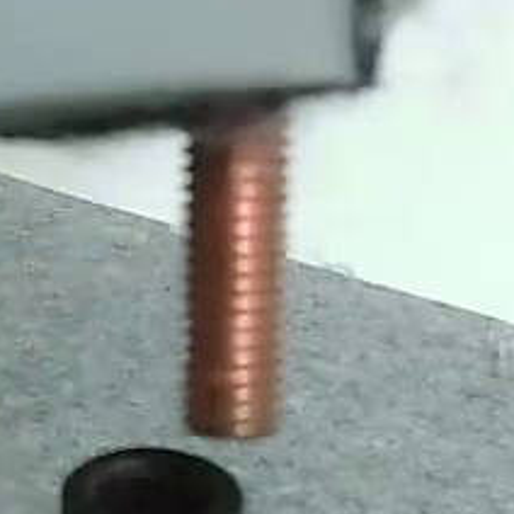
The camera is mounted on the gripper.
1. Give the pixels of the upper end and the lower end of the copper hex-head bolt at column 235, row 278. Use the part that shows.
column 234, row 113 and column 236, row 437
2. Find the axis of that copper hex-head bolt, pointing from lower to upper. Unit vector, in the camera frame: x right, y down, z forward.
x=0.00, y=-0.98, z=-0.19
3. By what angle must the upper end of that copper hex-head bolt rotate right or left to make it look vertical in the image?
0°.
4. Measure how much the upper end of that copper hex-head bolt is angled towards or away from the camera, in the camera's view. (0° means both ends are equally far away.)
12° towards.
